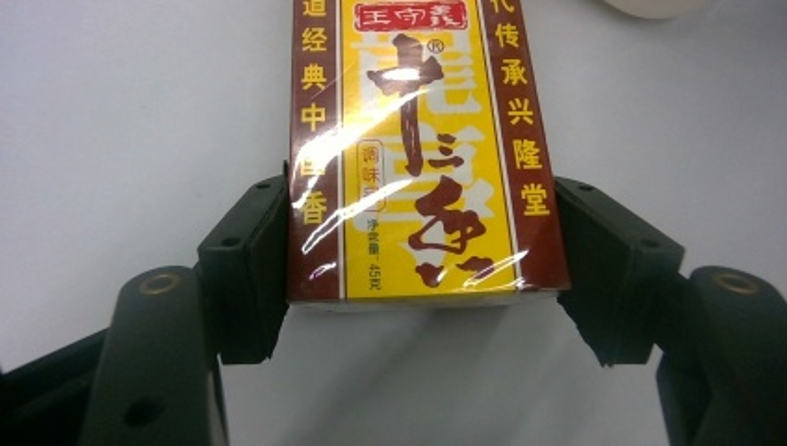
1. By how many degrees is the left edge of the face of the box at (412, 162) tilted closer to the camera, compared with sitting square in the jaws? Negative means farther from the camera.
1
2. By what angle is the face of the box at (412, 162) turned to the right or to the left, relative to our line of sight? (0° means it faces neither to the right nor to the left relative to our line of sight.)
4 degrees to the right
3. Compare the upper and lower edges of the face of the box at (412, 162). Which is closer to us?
the lower edge
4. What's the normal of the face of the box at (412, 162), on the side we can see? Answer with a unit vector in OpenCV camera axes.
[0.02, -0.29, -0.96]
